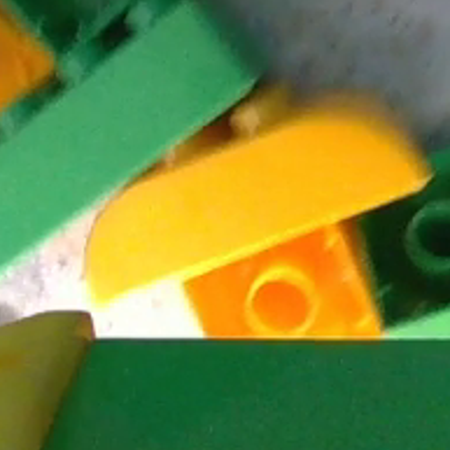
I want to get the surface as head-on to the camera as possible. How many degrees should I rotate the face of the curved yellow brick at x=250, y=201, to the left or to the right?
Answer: Turn it right by 7 degrees
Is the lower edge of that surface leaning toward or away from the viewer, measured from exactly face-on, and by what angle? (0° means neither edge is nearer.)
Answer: Away by 16 degrees
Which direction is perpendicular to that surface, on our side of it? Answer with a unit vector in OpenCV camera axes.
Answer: x=-0.15, y=0.30, z=-0.94
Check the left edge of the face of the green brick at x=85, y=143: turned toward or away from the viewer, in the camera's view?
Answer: Away
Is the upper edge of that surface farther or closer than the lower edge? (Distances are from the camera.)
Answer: Closer
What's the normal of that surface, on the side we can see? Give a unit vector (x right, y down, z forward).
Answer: x=-0.15, y=0.30, z=-0.94
